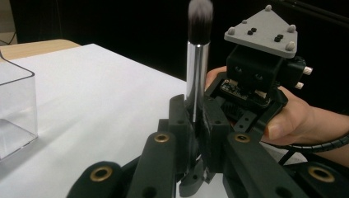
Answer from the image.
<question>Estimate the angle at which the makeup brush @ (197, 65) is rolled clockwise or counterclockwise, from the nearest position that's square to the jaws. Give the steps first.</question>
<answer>Ends: lower (192, 123); upper (203, 0)
Axis, upper to lower (right, down, forward): [-0.03, 0.87, 0.49]
Fingers: [0.00, -0.30, 0.95]
Result: Clockwise by 2 deg.</answer>
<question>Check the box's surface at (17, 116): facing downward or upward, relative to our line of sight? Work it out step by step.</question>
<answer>Normal (right, down, forward): [0.90, 0.42, -0.09]
Result: Downward.</answer>
